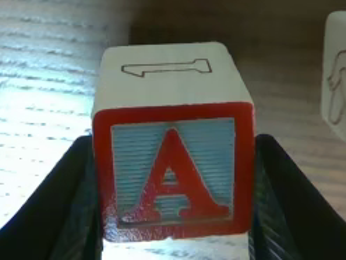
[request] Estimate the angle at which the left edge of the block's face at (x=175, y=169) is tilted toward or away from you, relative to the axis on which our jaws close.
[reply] 0 degrees.
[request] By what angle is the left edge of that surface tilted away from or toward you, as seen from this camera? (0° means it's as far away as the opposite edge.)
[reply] 0 degrees.
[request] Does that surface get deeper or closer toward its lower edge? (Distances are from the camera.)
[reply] Deeper.
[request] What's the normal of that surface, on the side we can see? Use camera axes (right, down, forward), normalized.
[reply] x=0.00, y=0.40, z=-0.91
